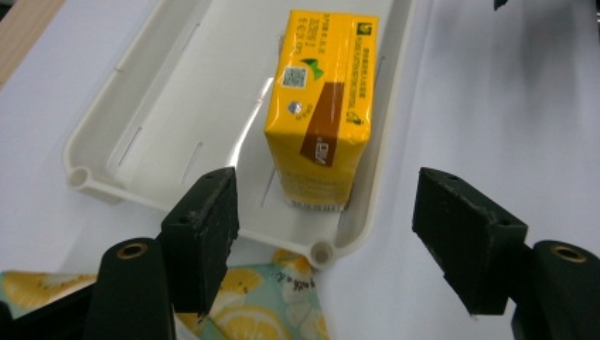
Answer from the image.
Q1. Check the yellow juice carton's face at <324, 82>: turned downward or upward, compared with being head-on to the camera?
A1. Up

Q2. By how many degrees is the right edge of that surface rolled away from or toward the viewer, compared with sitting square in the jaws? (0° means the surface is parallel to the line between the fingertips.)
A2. 3° toward

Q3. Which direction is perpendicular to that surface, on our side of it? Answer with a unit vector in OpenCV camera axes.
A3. (-0.05, -0.35, -0.93)

